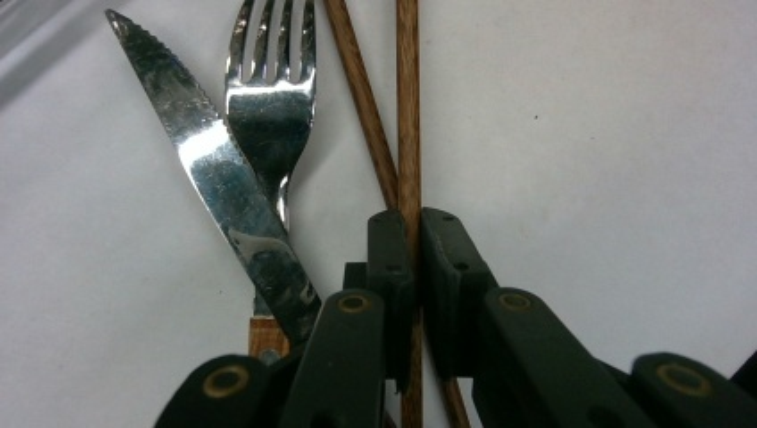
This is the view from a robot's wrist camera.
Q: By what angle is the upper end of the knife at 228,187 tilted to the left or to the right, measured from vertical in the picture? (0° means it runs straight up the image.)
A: 30° left
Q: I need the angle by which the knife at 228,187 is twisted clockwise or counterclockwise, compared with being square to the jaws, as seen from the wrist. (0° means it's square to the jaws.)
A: 31° CCW
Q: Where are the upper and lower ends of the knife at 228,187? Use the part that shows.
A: 123,6 and 315,333
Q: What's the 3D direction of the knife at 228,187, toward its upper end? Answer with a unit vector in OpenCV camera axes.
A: x=-0.50, y=-0.87, z=-0.02
